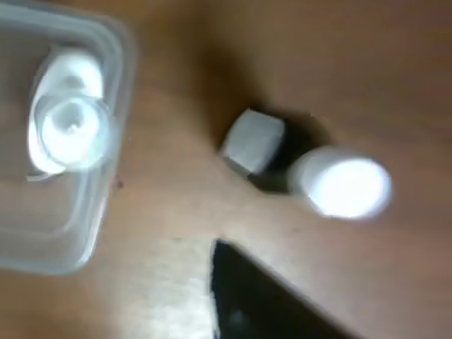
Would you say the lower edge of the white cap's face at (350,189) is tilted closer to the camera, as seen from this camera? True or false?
False.
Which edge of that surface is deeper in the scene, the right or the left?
The right edge.
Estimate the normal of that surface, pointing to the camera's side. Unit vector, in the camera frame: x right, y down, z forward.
(0.33, 0.26, -0.91)
